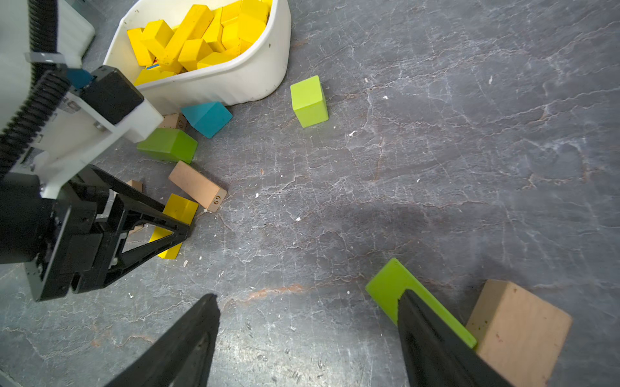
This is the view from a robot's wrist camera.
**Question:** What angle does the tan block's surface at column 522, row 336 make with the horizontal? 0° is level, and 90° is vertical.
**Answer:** 2 degrees

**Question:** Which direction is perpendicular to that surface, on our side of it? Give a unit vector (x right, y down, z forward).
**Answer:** x=-0.25, y=-0.29, z=-0.92

